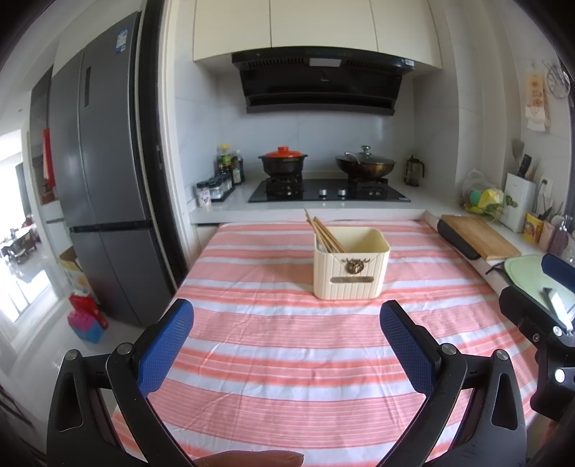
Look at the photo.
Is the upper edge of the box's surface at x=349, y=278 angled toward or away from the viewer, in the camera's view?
toward
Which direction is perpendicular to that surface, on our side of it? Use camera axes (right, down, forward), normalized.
[-0.09, 0.44, -0.89]
